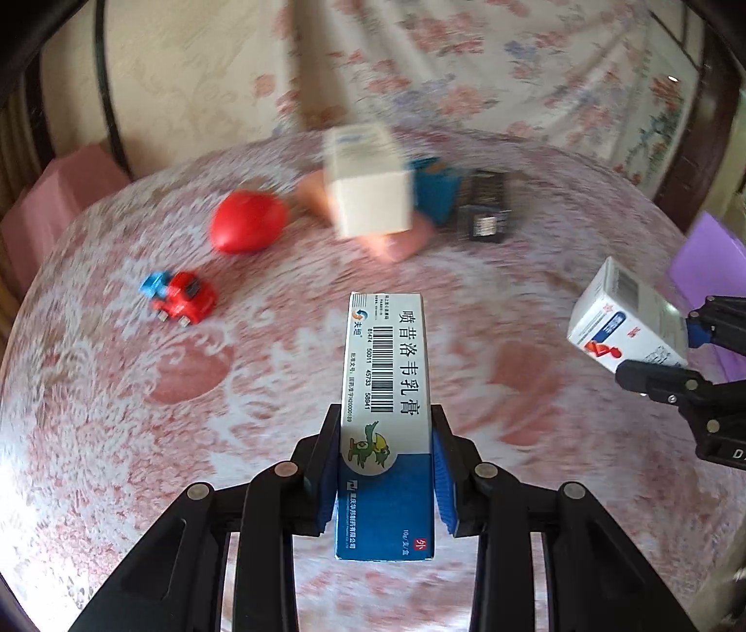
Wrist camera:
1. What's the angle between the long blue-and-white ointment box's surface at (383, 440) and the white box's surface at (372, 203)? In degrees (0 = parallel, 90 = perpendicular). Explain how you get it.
Normal (right, down, forward): [-0.03, -0.58, -0.82]
Other normal: [0.14, 0.81, -0.56]
Result: 89 deg
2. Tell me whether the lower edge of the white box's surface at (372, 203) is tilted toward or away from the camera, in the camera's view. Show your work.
Normal (right, down, forward): [0.14, 0.81, -0.56]
Result: Away
